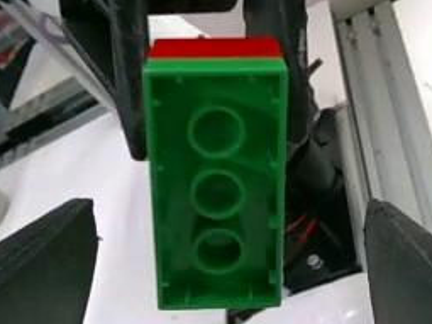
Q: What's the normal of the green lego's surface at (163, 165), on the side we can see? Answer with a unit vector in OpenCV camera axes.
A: (0.00, 0.46, -0.89)
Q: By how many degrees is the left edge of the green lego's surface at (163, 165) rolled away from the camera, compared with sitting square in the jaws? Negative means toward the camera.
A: -4
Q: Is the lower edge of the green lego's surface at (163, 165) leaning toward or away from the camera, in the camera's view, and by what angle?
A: 28 degrees away
